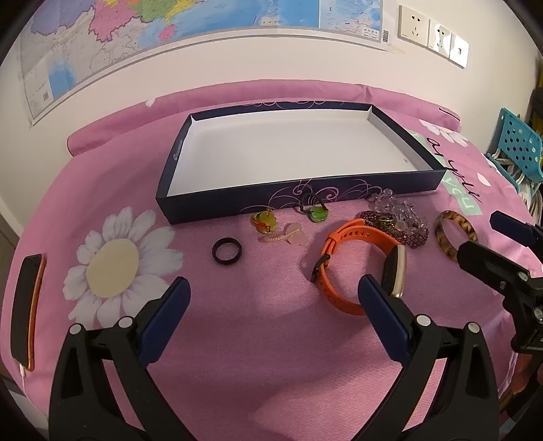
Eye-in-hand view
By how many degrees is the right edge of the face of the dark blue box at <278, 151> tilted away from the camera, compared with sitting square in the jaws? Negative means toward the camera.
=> -1
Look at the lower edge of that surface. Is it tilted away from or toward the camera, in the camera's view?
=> toward
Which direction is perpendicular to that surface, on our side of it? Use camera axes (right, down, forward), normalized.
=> x=-0.01, y=-0.61, z=-0.79
